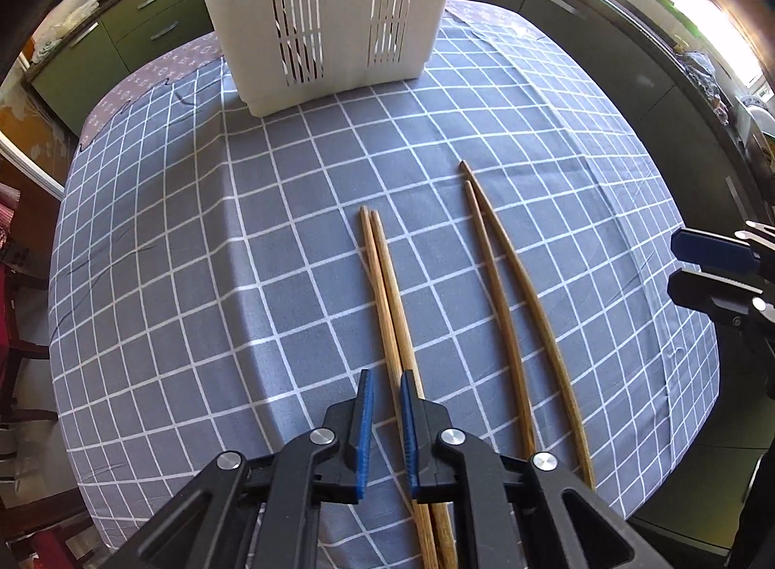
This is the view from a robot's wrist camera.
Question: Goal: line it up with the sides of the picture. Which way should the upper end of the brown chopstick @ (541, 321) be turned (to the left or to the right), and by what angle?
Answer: turn it 22 degrees to the right

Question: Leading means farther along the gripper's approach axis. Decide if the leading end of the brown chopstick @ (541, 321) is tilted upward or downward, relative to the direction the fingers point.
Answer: upward

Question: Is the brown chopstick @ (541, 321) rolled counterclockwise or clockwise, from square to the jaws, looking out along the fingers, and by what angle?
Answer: 25 degrees counterclockwise

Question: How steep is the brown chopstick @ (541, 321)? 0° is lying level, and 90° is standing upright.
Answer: 0 degrees

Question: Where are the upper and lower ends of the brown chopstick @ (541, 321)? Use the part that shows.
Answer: (460, 162) and (590, 490)

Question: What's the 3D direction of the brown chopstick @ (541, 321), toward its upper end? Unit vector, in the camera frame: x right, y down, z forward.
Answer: (-0.39, -0.90, 0.21)

